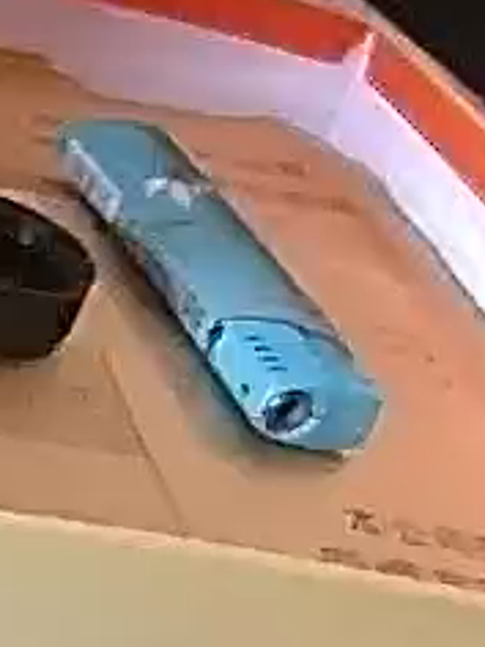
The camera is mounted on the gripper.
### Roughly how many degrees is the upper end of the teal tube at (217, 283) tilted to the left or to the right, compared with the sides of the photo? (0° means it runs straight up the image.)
Left by 36 degrees.

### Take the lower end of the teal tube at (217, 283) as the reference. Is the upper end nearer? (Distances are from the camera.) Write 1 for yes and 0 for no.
0

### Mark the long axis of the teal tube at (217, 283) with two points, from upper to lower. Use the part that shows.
(83, 111) and (342, 462)

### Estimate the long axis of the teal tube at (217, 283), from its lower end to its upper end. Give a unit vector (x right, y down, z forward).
x=-0.43, y=-0.61, z=0.67

